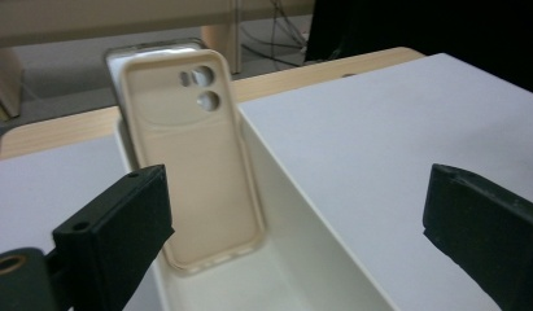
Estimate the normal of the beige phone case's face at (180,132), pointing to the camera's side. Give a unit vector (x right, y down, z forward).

x=0.39, y=0.09, z=-0.92

